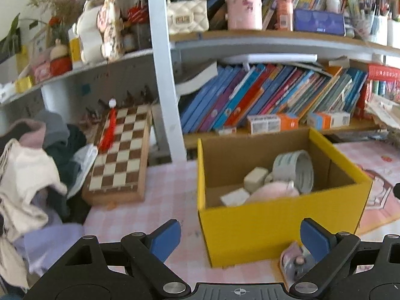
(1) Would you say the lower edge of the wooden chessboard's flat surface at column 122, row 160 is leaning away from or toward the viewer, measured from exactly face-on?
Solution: Toward the viewer.
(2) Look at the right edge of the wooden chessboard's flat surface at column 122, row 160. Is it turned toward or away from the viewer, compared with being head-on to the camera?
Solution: Toward the viewer.
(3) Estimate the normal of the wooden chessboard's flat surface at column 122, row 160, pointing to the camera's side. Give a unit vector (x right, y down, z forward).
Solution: [-0.11, -0.62, -0.77]
